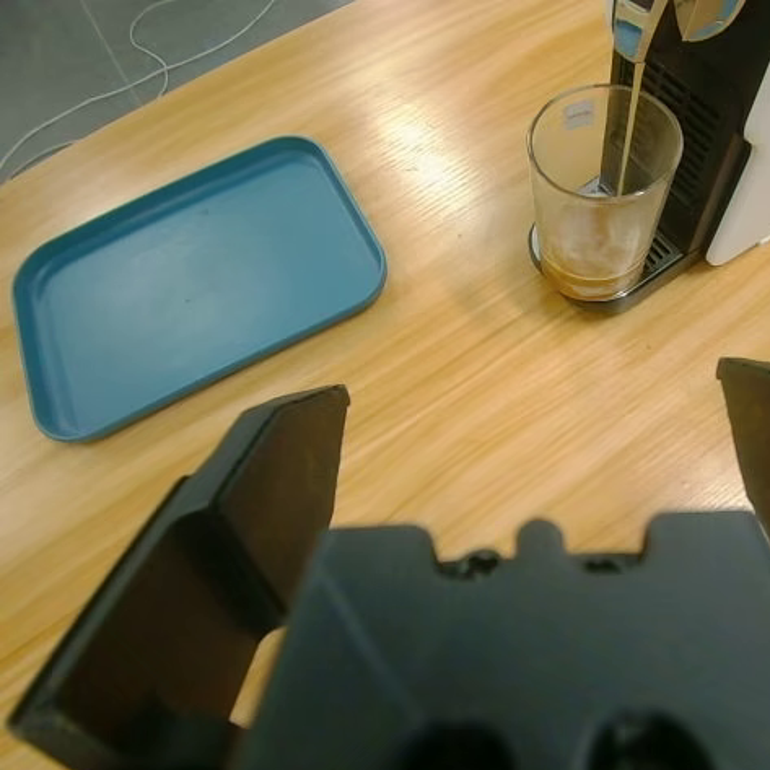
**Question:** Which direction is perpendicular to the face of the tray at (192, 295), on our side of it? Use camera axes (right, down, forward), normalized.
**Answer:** [-0.29, -0.40, -0.87]

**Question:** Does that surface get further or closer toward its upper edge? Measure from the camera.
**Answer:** further

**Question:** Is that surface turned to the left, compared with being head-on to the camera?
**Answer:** yes

